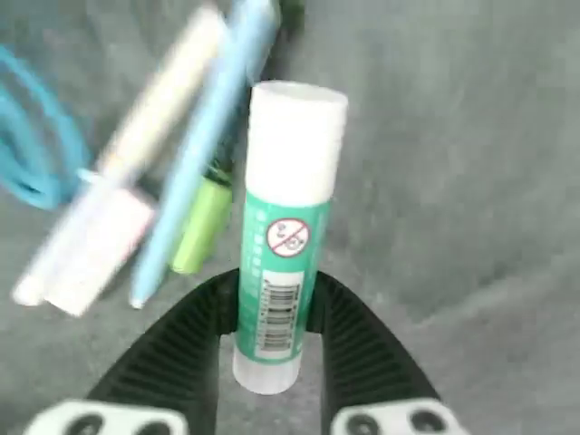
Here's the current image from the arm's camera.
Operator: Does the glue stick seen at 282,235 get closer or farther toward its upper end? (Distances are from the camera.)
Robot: Closer
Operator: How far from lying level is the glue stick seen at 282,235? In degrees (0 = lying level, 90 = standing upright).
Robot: 15°
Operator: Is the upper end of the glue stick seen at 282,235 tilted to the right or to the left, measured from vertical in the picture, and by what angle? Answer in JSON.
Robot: {"direction": "right", "degrees": 7}
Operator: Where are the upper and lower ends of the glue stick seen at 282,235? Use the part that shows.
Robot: 302,83 and 262,394
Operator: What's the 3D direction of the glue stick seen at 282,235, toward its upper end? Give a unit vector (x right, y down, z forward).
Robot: (0.12, -0.86, -0.49)
